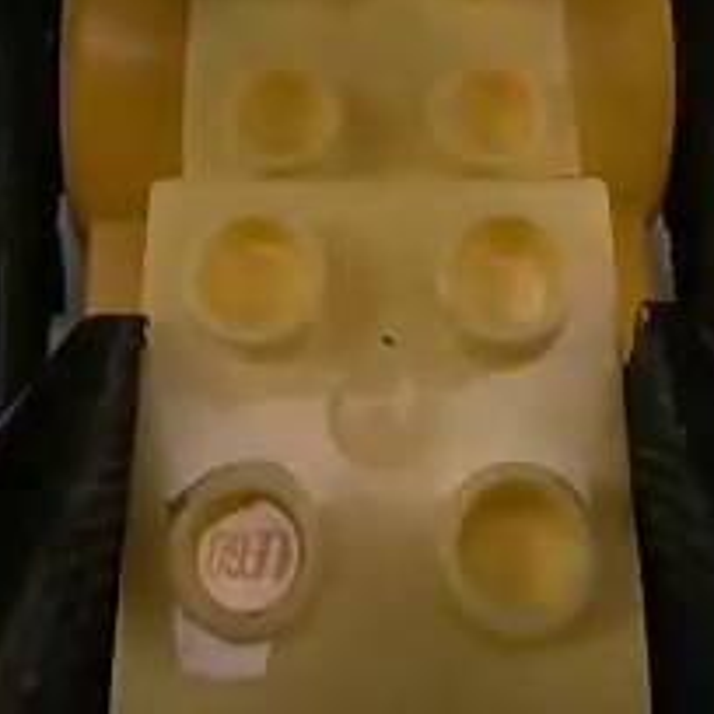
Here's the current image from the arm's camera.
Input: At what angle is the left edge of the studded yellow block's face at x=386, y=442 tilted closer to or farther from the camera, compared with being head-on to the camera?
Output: closer by 3°
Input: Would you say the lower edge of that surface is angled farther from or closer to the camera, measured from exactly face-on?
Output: closer
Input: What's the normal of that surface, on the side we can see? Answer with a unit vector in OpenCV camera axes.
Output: [0.03, -0.23, -0.97]
